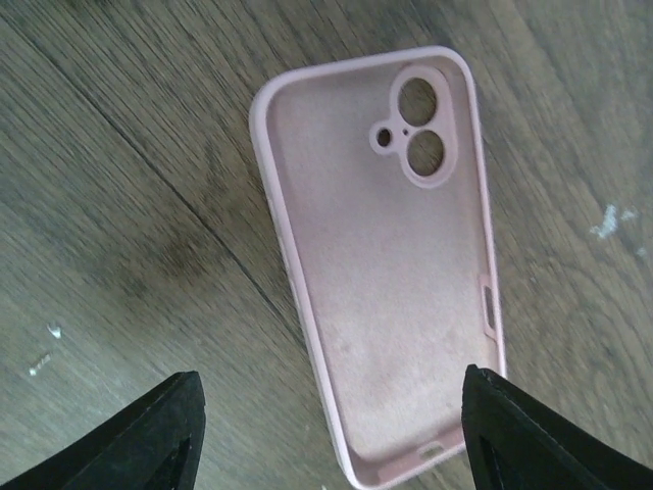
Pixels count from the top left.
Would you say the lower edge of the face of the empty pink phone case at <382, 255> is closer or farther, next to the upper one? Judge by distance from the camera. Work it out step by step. Normal (right, down, forward): (0.36, 0.16, -0.92)
Result: farther
